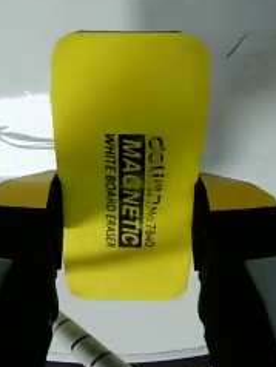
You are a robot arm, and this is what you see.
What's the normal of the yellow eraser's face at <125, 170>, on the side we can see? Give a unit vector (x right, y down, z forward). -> x=0.00, y=0.44, z=-0.90
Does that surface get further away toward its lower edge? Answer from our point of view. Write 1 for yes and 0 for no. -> 1
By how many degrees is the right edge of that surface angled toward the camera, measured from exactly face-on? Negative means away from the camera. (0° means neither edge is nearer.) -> 3
